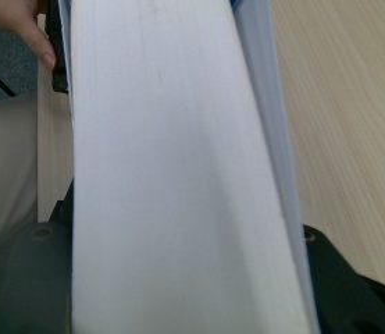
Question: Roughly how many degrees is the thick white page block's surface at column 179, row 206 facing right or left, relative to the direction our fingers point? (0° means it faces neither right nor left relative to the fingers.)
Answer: Left by 5 degrees

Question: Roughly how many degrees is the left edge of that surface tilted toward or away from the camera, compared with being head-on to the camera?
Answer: Toward by 6 degrees

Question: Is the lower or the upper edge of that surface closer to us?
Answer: Lower

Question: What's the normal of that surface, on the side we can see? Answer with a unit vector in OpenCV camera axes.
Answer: [0.14, -0.31, -0.94]

